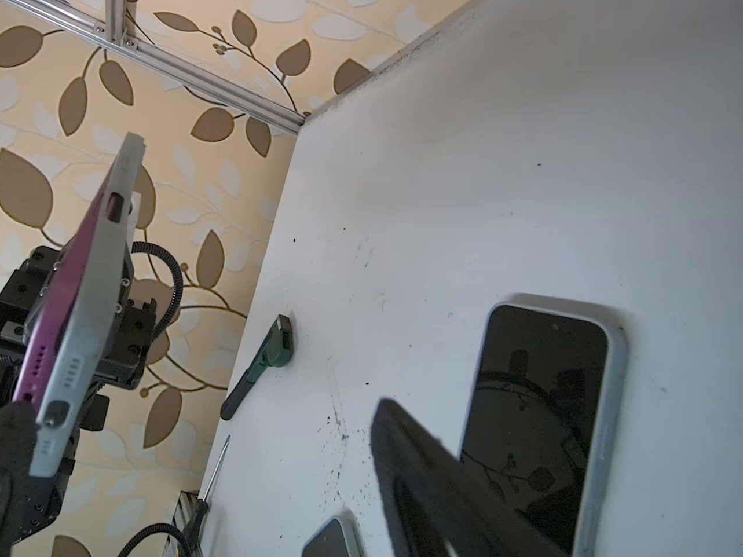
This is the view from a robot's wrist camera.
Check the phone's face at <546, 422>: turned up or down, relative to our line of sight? up
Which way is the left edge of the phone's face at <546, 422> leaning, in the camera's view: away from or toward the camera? away
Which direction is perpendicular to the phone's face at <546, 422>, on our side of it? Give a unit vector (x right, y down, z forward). x=-0.79, y=-0.27, z=-0.55
